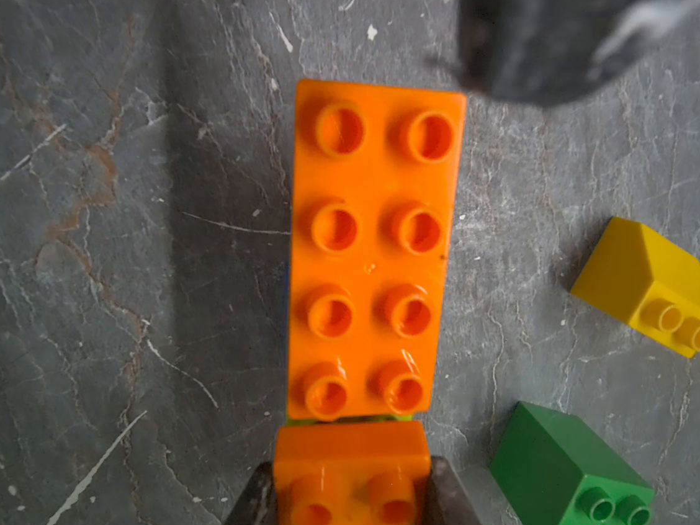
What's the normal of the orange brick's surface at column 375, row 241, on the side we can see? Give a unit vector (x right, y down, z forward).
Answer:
[0.10, 0.26, -0.96]
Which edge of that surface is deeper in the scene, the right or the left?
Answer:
the right edge
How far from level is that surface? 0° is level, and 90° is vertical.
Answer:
5 degrees
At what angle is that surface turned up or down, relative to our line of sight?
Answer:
down by 12 degrees
